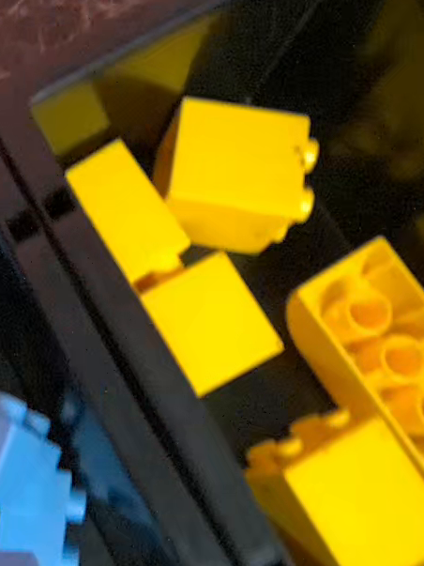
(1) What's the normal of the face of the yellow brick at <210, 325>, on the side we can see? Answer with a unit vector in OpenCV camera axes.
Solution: (0.35, -0.31, -0.88)
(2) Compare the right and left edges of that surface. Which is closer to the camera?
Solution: left
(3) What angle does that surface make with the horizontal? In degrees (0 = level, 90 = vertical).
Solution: 2 degrees
